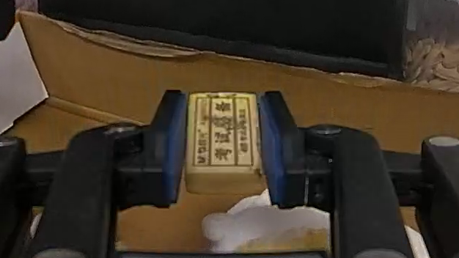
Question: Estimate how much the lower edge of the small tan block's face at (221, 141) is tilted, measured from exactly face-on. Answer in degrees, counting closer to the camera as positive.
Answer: 46

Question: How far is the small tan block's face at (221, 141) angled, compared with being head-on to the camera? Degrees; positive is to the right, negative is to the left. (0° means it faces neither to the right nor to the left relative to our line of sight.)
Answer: 0

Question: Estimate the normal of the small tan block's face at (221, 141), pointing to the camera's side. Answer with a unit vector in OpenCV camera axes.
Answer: [0.01, -0.74, -0.67]

